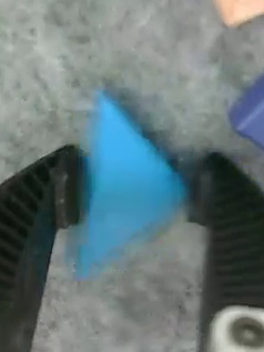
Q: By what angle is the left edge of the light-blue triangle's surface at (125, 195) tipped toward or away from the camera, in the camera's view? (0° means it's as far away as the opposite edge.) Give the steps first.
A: Normal (right, down, forward): [0.09, 0.56, -0.83]
Result: 5 deg toward
